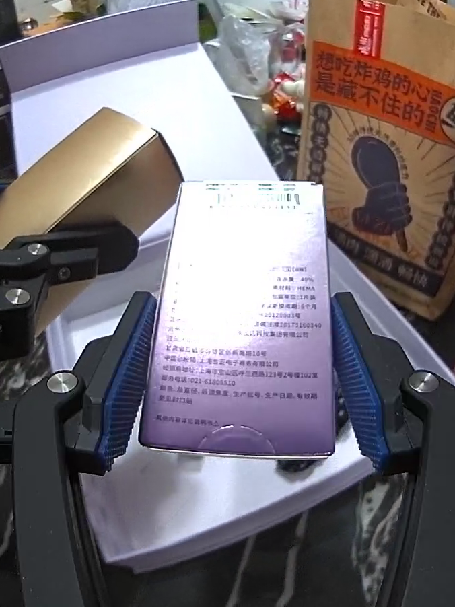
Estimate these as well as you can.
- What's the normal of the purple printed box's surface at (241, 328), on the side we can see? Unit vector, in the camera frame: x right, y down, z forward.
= (-0.08, -0.40, -0.91)
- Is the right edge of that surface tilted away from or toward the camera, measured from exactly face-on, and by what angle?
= toward by 3 degrees
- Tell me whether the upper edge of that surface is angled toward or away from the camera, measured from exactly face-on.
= away
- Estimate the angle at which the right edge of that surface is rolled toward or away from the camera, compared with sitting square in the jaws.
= toward by 3 degrees
